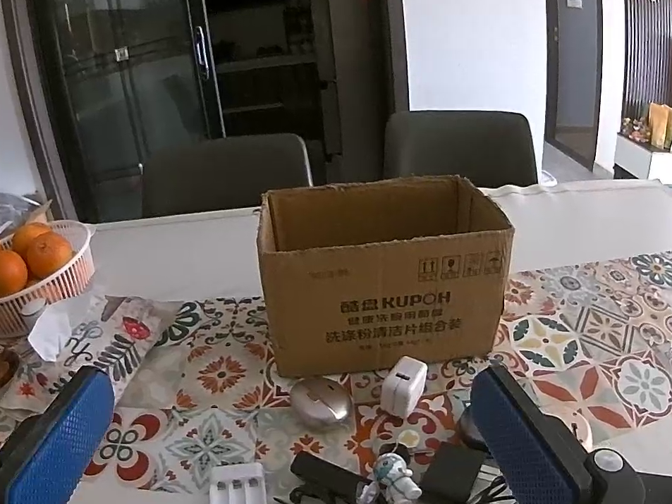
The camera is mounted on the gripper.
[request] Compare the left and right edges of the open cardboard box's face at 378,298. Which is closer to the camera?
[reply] Left
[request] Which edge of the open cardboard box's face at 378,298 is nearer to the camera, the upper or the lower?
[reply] Upper
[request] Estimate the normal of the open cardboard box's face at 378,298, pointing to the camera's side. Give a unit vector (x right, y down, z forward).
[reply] (0.08, 0.50, -0.86)
